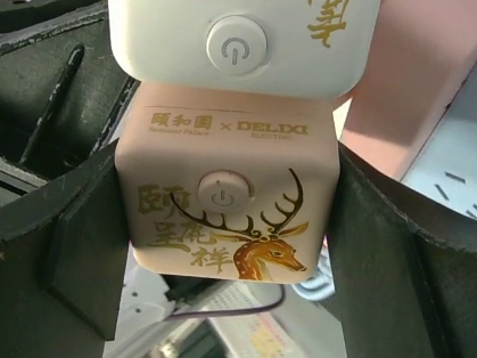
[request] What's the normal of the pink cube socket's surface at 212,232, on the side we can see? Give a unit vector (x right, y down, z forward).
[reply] x=-0.07, y=0.61, z=-0.79
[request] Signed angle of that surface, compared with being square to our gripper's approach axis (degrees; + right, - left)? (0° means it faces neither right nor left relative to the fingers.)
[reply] -5
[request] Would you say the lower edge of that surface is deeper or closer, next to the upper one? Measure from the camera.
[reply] deeper
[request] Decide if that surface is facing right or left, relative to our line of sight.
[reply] left
